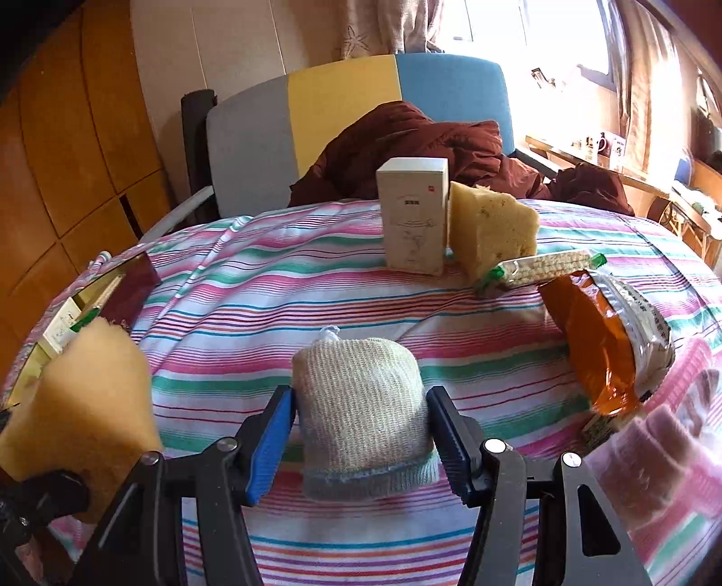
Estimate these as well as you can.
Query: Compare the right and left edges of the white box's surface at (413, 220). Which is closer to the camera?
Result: The right edge
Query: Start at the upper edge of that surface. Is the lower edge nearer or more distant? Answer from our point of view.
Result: More distant
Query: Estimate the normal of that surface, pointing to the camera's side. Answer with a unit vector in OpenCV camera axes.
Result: (-0.31, 0.63, -0.71)
